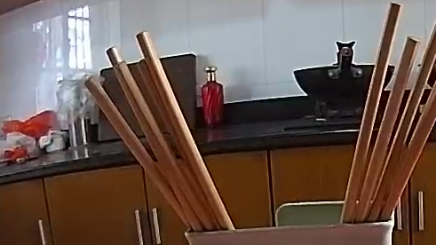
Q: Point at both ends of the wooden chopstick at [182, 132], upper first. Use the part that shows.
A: [141, 31] and [227, 231]
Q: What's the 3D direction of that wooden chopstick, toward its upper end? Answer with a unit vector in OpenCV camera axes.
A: (-0.39, -0.90, -0.21)
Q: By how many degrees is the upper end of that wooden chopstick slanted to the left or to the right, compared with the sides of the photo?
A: 23 degrees left.
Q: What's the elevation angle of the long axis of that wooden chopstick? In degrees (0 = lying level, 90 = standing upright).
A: 69 degrees.
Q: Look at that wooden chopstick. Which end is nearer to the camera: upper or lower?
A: Upper.
